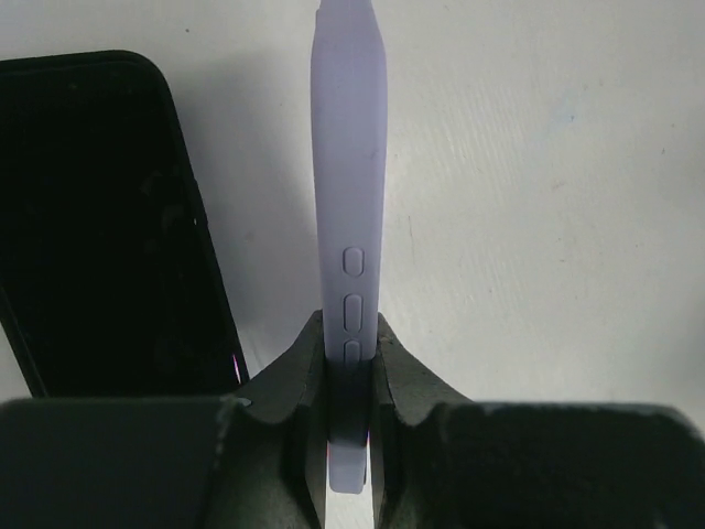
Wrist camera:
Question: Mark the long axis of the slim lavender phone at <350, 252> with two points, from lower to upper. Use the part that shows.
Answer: <350, 493> and <350, 0>

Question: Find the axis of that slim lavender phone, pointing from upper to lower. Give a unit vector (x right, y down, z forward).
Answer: [0.00, 0.83, 0.55]

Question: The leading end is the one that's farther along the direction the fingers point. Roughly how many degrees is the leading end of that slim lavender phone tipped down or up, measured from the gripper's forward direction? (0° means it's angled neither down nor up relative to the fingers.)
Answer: Up by 74°.

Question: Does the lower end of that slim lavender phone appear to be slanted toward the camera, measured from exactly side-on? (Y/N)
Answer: N

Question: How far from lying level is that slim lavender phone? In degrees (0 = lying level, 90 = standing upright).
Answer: 24°.

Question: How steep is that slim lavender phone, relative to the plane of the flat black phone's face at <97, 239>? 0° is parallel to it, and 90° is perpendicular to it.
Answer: 23°.

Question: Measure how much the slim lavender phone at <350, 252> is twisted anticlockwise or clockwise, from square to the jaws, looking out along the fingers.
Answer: Clockwise by 1°.

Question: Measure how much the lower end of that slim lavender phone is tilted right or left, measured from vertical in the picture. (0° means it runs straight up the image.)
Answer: 0°.

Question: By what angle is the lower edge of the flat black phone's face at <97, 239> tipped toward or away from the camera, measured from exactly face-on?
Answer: Away from the camera by 5°.

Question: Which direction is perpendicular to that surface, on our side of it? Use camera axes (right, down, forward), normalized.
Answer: [0.37, 0.14, -0.92]

